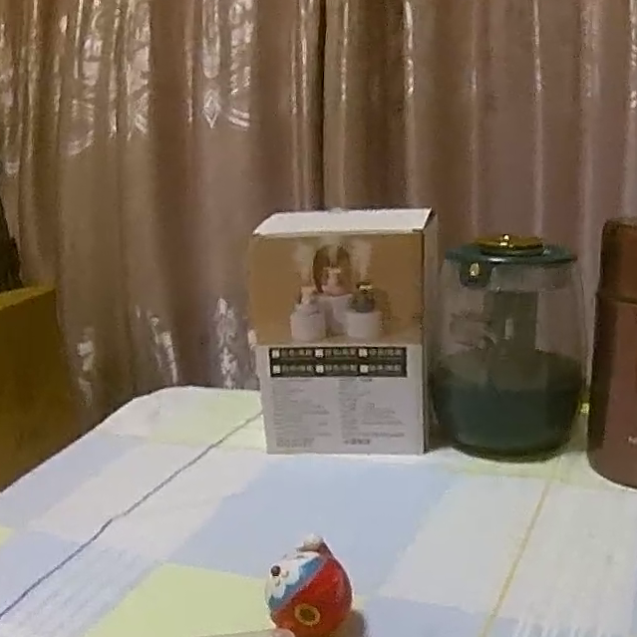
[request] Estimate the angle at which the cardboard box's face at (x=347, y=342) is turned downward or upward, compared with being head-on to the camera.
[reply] down by 15 degrees
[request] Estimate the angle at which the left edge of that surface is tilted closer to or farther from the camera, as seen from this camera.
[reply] farther by 11 degrees
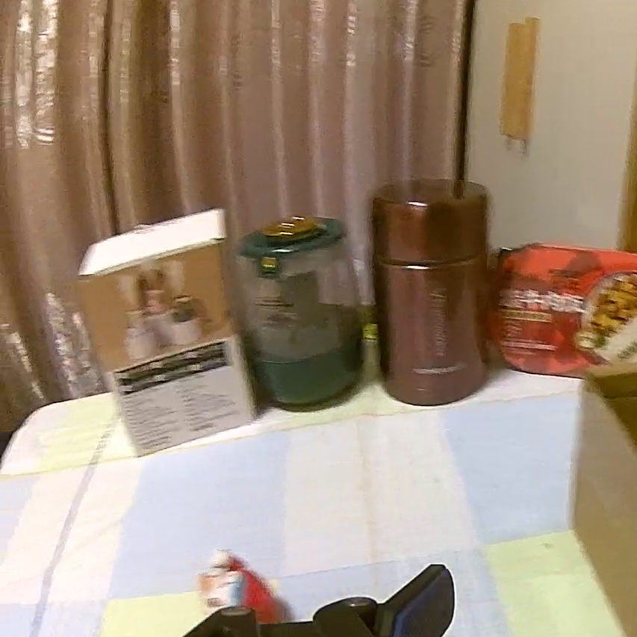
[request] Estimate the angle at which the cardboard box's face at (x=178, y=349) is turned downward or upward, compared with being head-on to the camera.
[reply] down by 24 degrees
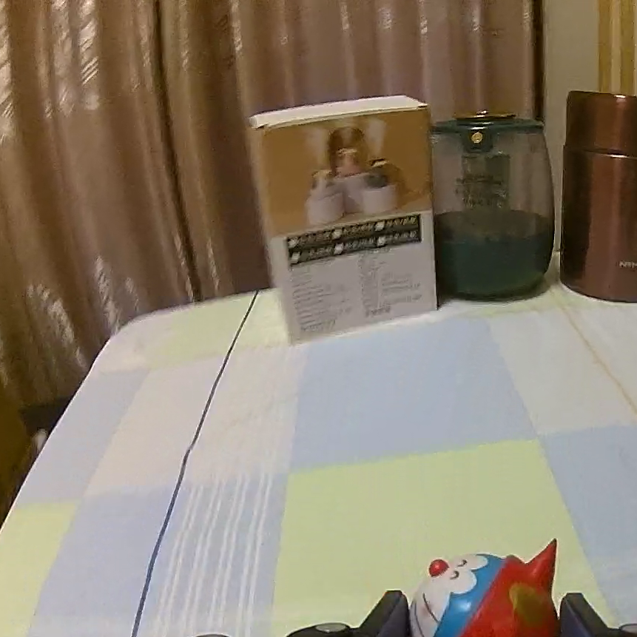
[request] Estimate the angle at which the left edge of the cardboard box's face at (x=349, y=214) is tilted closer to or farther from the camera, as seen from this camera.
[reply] closer by 12 degrees
